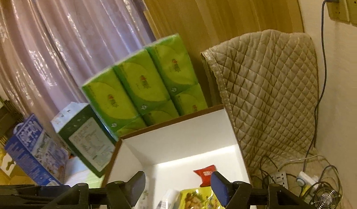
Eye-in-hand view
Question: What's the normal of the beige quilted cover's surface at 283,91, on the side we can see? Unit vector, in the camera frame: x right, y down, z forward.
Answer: [0.06, 0.34, -0.94]

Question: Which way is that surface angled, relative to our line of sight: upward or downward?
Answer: Downward

